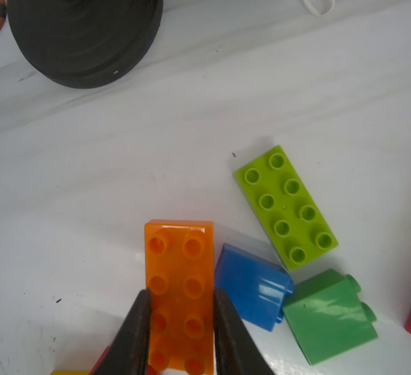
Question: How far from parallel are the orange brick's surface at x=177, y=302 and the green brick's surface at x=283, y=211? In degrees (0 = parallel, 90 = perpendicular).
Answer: 3°

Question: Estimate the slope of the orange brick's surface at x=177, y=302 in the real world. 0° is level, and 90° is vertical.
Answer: 2°

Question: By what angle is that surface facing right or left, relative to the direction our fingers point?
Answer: left by 8°

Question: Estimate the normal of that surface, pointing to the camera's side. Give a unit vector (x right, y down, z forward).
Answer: (-0.01, -0.06, -1.00)

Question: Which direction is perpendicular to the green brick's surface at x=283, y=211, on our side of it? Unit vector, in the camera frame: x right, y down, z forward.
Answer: (-0.02, -0.02, -1.00)

